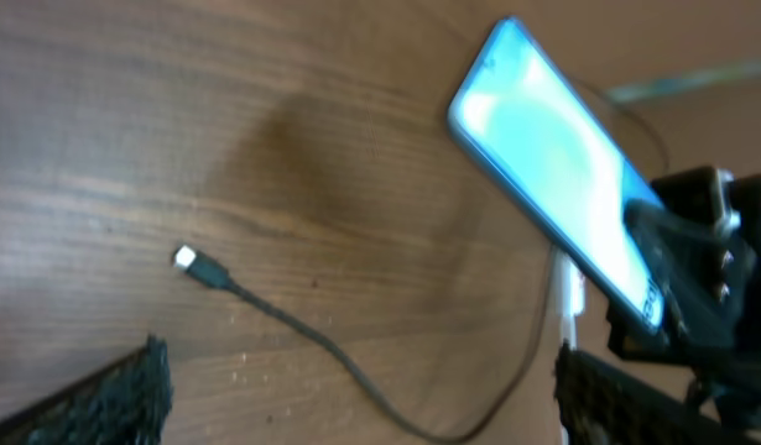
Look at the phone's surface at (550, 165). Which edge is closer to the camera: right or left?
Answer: the left edge
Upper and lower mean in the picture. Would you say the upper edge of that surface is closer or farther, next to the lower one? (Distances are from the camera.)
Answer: farther
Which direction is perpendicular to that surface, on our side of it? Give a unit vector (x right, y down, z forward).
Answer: x=0.51, y=-0.16, z=-0.84
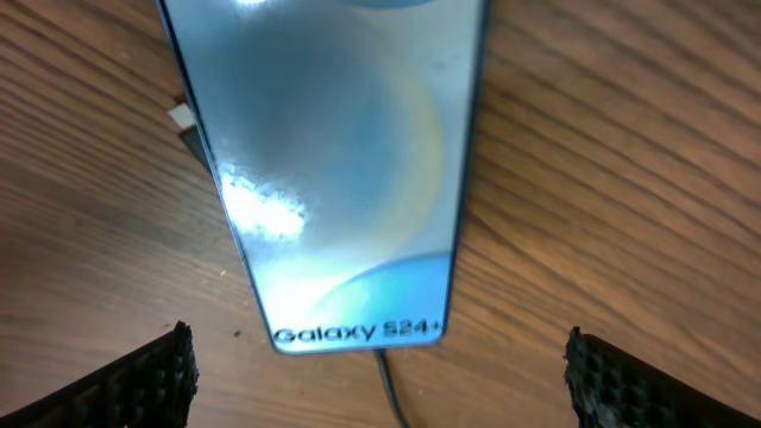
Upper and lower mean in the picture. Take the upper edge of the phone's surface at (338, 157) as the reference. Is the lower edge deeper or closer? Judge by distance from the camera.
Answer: deeper
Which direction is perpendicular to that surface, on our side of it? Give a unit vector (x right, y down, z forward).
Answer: x=0.04, y=0.61, z=-0.79
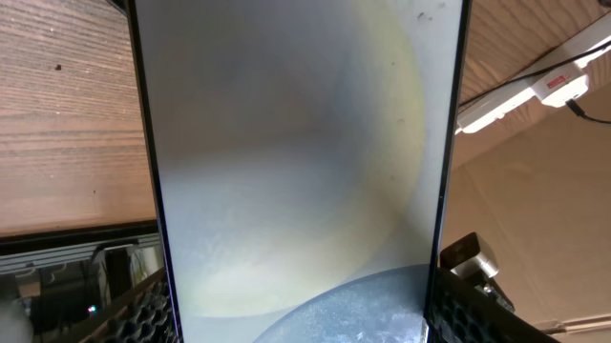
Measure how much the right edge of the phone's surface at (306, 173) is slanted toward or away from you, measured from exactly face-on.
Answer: 6° away from me
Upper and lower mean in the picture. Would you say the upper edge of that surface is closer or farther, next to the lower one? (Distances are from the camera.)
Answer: closer
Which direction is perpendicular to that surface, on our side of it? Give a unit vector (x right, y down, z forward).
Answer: x=0.09, y=0.31, z=-0.95
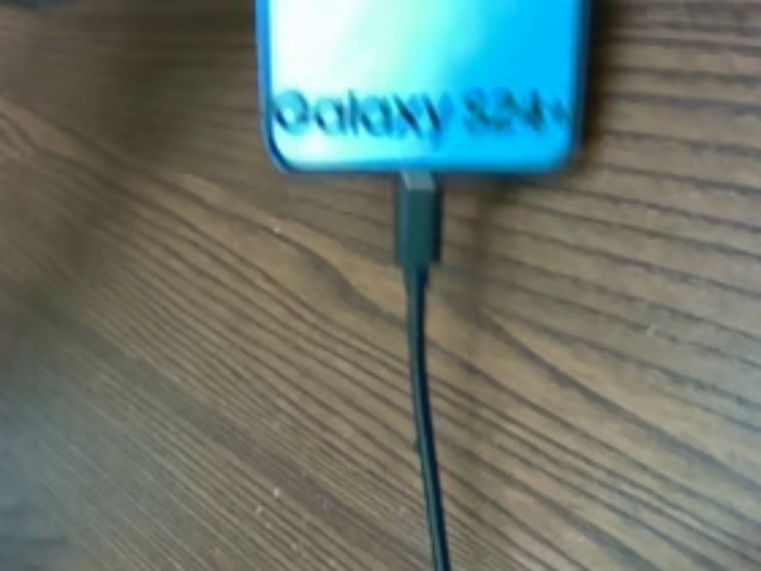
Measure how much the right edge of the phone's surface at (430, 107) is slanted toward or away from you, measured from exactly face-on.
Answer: 3° away from me
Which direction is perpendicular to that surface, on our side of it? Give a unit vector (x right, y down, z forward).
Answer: x=0.00, y=0.15, z=-0.99
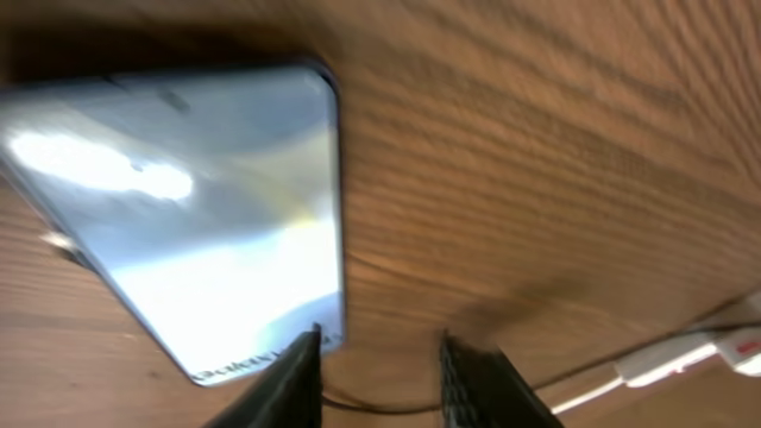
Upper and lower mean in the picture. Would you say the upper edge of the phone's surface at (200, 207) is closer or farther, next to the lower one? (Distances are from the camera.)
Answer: closer
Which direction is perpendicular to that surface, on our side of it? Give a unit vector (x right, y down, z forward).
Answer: x=0.33, y=0.71, z=-0.62
